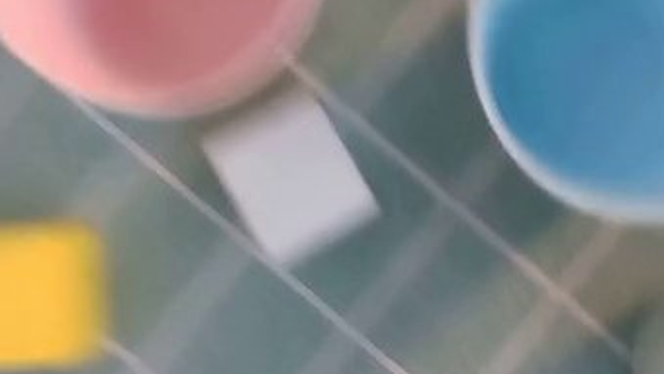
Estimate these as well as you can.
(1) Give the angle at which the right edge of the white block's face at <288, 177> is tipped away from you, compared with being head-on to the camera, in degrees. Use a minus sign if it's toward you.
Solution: -5
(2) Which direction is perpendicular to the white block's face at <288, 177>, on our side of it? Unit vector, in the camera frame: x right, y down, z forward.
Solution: (-0.05, 0.03, -1.00)
